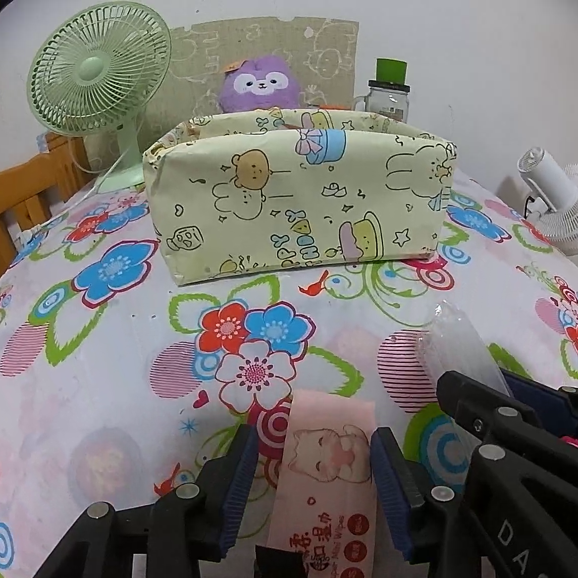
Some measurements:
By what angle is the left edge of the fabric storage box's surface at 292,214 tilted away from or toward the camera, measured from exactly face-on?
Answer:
toward by 11°
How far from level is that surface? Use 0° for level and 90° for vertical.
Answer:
87°
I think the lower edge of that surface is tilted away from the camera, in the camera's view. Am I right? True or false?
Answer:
true
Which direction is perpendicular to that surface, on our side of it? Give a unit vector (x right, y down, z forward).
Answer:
[0.16, 0.66, -0.74]
